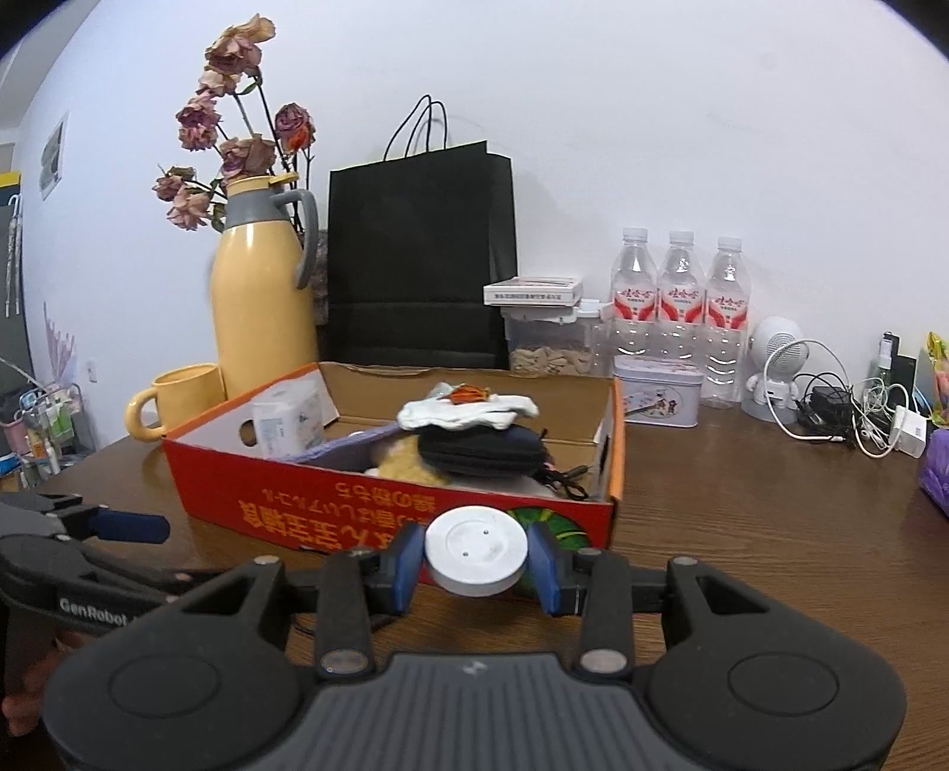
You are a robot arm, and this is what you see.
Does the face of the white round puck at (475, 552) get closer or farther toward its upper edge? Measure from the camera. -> Farther.
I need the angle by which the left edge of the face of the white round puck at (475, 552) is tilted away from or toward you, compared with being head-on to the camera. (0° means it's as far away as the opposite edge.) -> 1 degree toward.
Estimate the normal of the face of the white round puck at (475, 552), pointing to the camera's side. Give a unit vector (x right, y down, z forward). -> [0.01, -0.87, -0.49]
